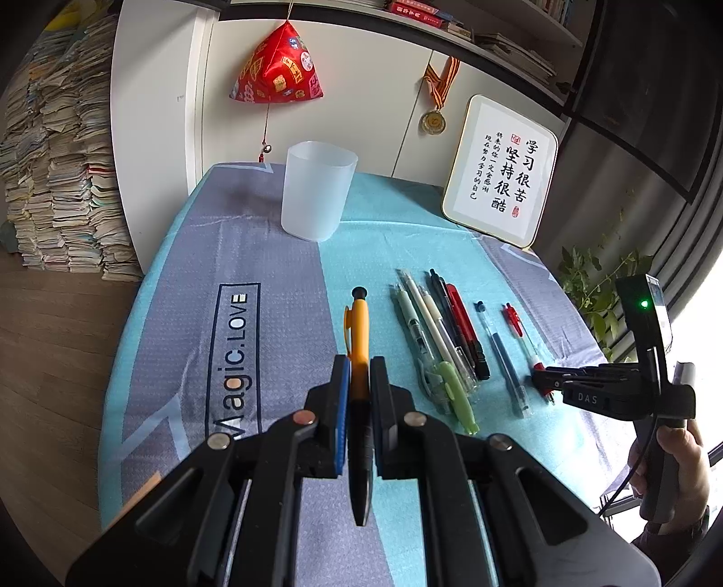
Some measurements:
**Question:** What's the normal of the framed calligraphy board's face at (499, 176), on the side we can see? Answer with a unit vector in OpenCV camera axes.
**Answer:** x=-0.02, y=0.33, z=-0.94

